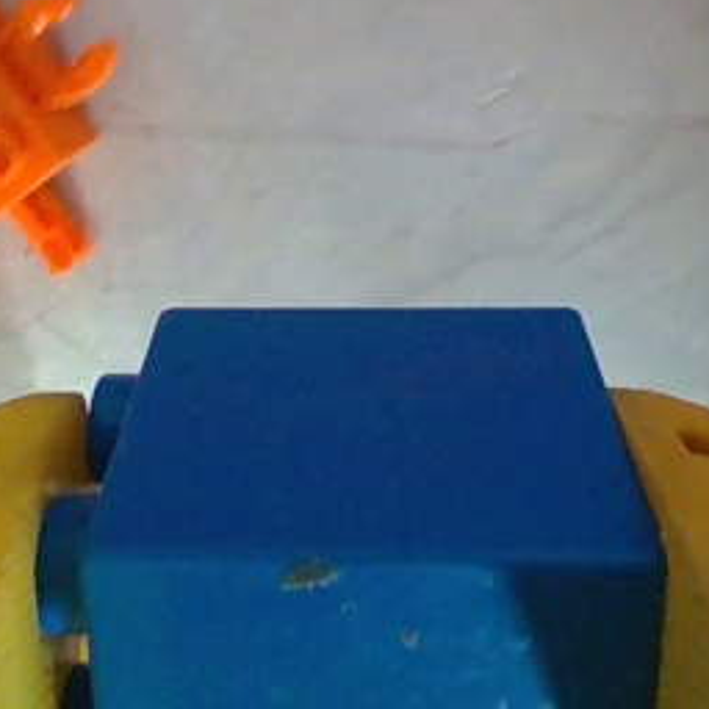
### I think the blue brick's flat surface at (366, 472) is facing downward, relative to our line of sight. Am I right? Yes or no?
no

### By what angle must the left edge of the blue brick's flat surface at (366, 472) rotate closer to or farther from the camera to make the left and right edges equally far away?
turn it 3° farther from the camera

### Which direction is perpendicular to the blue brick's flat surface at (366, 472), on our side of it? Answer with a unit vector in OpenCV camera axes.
[0.03, -0.81, -0.58]

